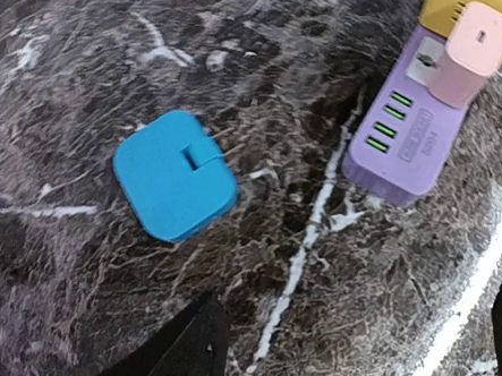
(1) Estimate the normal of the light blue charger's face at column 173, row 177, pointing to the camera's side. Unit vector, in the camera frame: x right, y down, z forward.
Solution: (-0.09, -0.24, -0.97)
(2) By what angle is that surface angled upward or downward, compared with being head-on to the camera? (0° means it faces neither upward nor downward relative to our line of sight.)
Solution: up by 16 deg
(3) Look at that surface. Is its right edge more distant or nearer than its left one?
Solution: nearer
